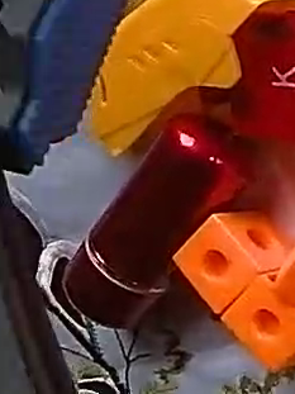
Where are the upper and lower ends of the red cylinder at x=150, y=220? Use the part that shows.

x=225, y=129 and x=72, y=307

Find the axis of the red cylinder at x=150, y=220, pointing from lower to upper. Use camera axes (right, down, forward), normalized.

(0.53, -0.68, -0.50)

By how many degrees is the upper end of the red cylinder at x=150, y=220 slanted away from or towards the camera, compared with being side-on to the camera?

Towards by 32 deg.

